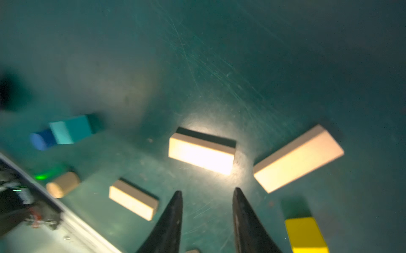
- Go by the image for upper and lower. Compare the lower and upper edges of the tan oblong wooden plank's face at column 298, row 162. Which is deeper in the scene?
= Lower.
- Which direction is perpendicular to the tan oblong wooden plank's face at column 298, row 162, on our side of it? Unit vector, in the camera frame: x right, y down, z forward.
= [-0.31, 0.32, -0.89]
